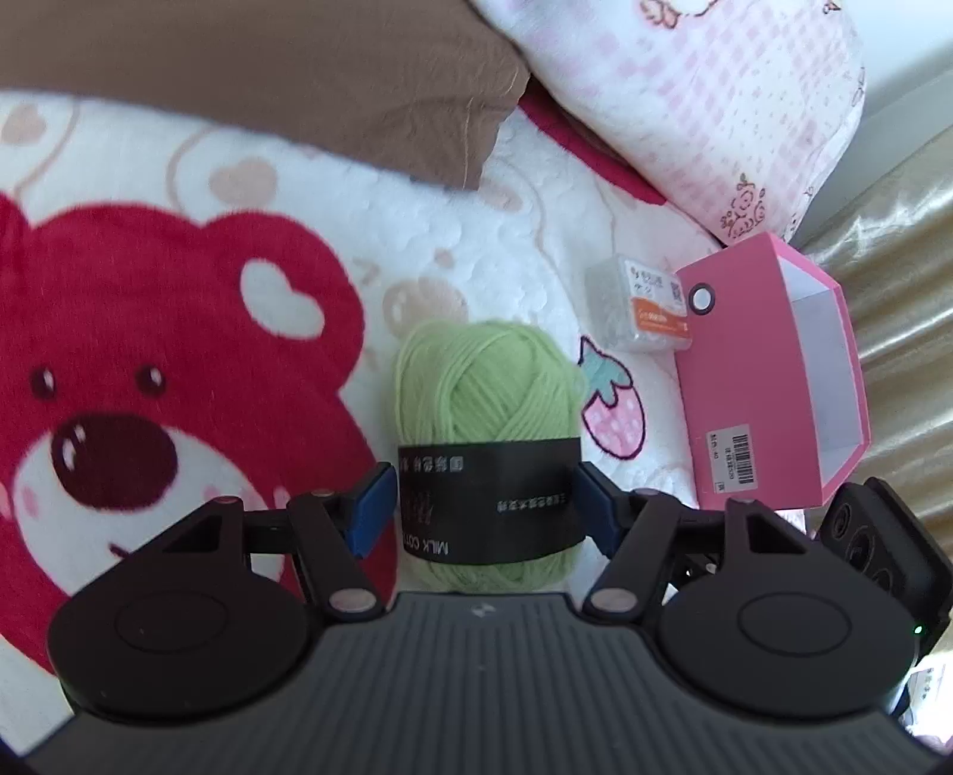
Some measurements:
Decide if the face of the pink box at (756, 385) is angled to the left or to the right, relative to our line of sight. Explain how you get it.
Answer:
Normal (right, down, forward): x=-0.85, y=0.02, z=-0.53
Result: left
